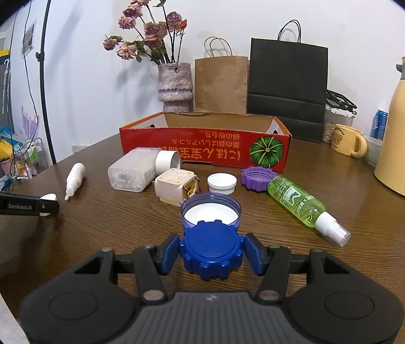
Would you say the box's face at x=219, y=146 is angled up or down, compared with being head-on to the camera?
down
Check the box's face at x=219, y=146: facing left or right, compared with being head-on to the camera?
left
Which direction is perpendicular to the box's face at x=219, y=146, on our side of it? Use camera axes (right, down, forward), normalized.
(-0.22, 0.45, -0.87)
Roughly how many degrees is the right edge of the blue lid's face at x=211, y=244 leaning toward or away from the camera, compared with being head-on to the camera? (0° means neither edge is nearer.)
3 degrees away from the camera
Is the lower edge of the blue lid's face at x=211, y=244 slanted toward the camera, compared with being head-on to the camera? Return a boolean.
true
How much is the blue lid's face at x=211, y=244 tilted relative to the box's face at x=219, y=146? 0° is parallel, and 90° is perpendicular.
84 degrees
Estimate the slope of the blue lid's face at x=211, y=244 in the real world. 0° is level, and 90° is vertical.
9 degrees
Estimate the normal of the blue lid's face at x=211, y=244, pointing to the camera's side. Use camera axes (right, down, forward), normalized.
(0.01, -0.83, -0.55)
